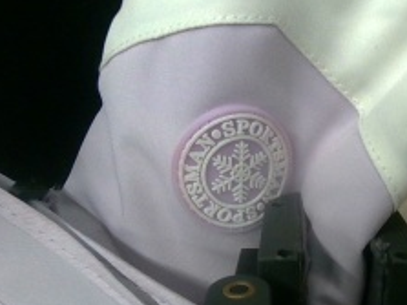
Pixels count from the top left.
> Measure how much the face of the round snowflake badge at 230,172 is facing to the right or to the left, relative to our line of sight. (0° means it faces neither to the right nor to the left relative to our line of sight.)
0°
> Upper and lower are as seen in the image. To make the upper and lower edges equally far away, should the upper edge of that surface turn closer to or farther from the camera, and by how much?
Turn it farther from the camera by 19°
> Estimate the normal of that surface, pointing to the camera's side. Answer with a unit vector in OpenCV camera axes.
[-0.07, 0.28, -0.96]
